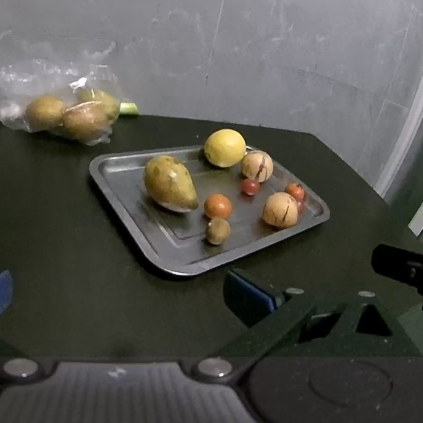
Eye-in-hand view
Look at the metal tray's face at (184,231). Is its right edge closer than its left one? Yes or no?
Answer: No.
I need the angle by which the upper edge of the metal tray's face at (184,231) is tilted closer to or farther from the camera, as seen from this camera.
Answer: 50° farther.
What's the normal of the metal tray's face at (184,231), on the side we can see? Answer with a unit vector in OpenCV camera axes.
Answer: (0.30, -0.78, -0.56)
